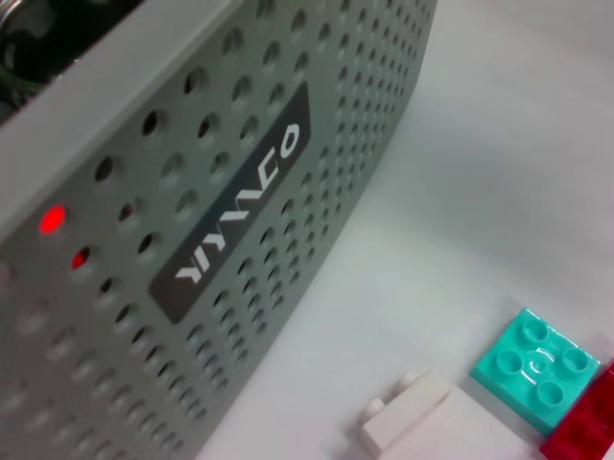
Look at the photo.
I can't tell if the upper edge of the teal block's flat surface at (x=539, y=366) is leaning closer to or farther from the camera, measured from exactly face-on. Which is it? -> farther
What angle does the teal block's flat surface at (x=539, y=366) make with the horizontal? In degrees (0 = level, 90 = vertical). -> 2 deg
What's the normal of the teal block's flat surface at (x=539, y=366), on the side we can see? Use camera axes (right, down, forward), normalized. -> (-0.04, -0.50, -0.86)
